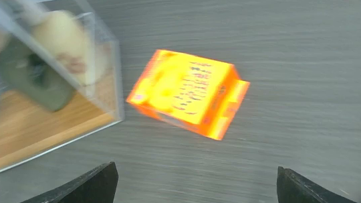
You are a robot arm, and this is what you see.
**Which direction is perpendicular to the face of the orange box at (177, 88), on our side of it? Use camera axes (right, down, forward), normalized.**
x=-0.40, y=-0.50, z=-0.77

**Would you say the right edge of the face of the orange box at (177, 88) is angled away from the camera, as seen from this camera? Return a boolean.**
false

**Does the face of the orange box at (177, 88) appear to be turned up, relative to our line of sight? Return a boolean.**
true

